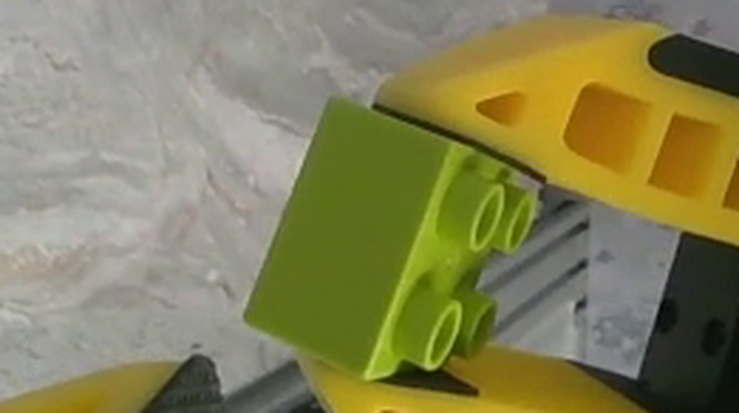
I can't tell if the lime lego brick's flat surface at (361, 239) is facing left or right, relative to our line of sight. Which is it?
Left.

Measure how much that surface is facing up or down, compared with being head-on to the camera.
0 deg.

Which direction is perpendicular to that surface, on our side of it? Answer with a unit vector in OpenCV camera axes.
[-0.39, -0.02, -0.92]

